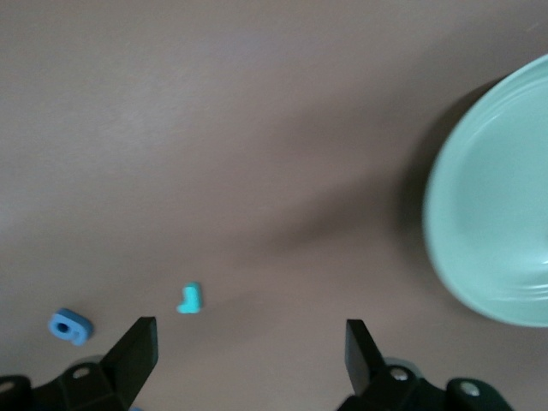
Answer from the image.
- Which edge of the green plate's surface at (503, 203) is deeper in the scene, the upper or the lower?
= The lower edge.
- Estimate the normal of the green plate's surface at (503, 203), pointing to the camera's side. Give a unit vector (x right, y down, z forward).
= (-0.01, 0.29, -0.96)
